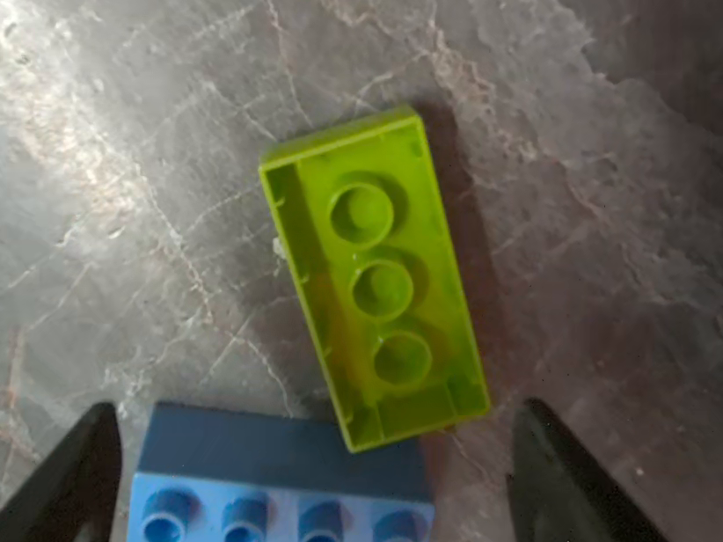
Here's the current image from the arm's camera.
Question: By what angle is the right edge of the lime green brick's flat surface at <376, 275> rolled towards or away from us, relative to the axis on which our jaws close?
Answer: 4° away

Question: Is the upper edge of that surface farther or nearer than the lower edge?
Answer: Nearer

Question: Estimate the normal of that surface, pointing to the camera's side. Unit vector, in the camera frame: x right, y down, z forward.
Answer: x=0.17, y=0.46, z=-0.87

